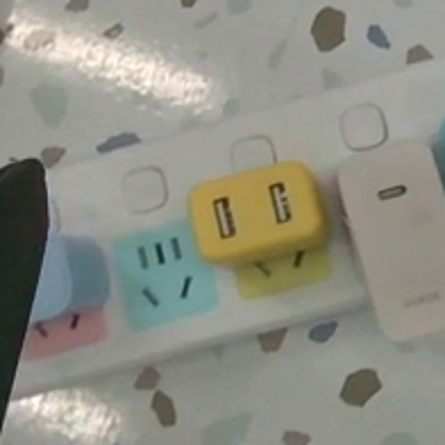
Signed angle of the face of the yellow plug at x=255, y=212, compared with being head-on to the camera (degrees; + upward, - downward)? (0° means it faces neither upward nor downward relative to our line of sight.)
4
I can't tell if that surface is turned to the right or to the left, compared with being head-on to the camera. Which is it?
To the left.
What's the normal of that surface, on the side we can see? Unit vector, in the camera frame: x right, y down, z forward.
[-0.19, -0.07, -0.98]
